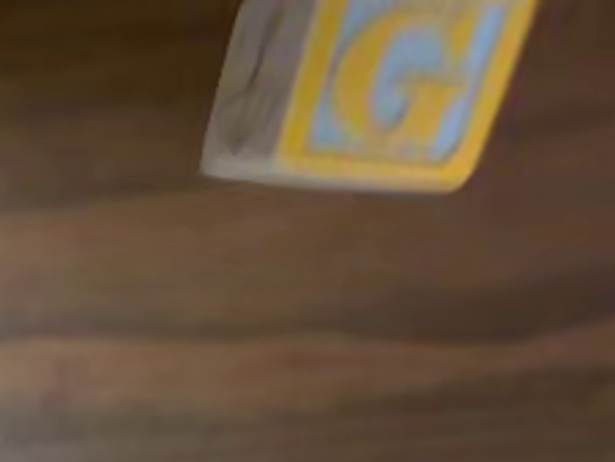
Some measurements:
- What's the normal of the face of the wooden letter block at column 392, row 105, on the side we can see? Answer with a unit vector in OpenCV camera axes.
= (0.42, 0.09, -0.90)
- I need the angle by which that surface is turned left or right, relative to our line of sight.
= 28° right
